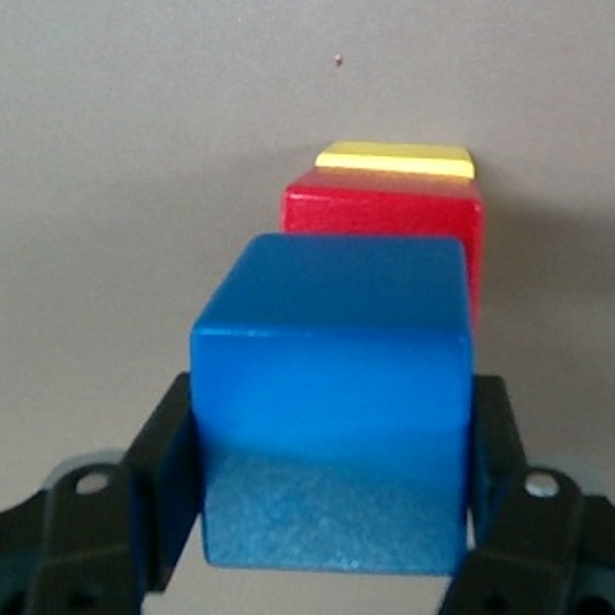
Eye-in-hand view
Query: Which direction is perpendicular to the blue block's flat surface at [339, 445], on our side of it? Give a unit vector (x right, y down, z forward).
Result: (-0.19, 0.39, -0.90)
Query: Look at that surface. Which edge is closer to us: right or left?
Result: Right
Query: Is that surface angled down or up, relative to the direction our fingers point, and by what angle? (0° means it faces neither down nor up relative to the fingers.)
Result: Down by 4°
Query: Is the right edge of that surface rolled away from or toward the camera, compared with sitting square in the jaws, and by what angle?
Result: Toward by 6°
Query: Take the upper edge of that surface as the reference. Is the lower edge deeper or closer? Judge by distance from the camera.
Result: Deeper
